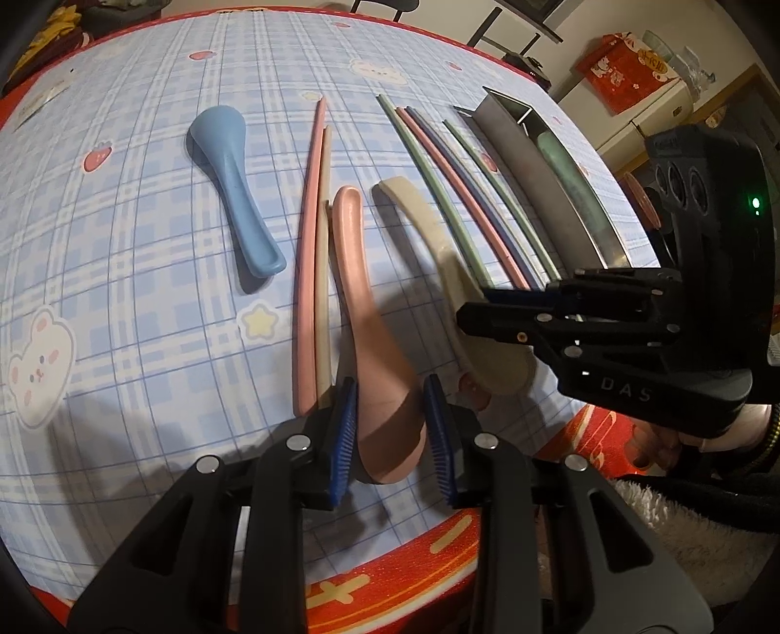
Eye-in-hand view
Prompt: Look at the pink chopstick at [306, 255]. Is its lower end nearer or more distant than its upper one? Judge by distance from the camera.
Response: Nearer.

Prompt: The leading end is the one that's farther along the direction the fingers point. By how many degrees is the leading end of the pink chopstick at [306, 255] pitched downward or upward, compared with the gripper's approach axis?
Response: Upward by 56°.

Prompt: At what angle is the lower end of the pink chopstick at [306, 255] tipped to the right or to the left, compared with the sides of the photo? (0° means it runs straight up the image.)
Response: To the left by 3°.

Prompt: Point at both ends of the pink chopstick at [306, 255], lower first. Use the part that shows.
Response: [306, 415] and [323, 96]

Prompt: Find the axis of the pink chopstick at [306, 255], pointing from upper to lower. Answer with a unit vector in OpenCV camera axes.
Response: [0.08, 0.95, -0.31]

